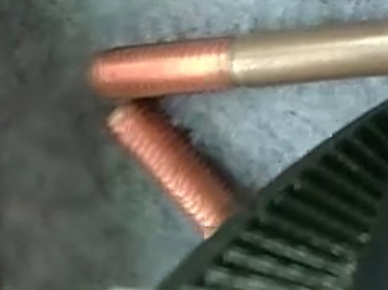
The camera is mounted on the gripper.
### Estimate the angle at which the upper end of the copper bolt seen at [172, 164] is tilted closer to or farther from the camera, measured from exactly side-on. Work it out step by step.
Ends: upper [119, 105]; lower [224, 221]
Axis, lower to upper (right, down, forward): (-0.65, -0.76, 0.06)
Result: Farther from the camera by 3 degrees.

